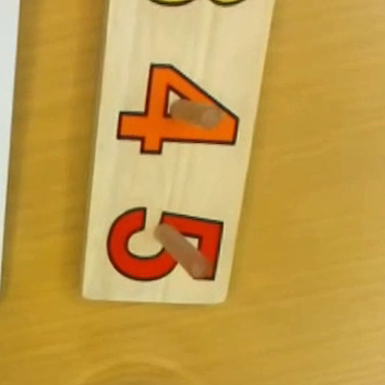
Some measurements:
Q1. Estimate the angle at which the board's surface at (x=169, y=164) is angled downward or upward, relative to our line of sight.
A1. 7° downward

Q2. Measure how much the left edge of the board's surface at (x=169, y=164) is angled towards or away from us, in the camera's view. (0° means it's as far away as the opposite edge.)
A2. 13° towards us

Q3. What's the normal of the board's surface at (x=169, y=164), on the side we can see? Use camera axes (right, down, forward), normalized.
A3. [0.26, 0.15, -0.96]

